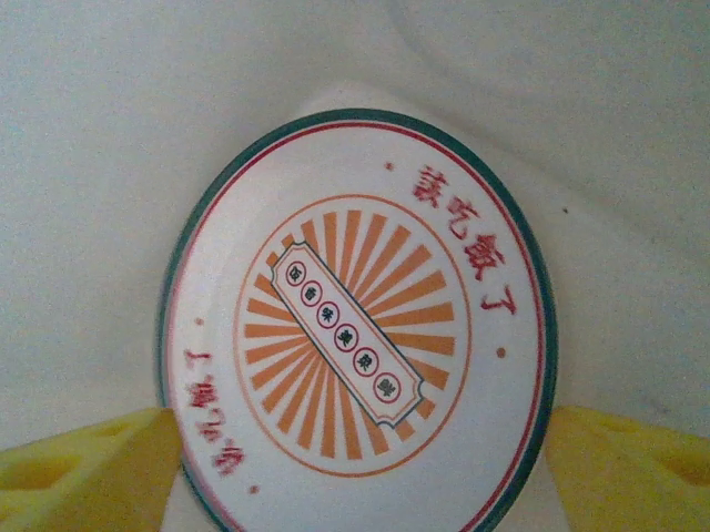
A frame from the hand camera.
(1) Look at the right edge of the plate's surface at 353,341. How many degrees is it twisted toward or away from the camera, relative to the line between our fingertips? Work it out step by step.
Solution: Normal (right, down, forward): (-0.51, -0.15, -0.84)
Line between the fingertips: (1.00, -0.01, -0.01)
Result: toward the camera by 30 degrees
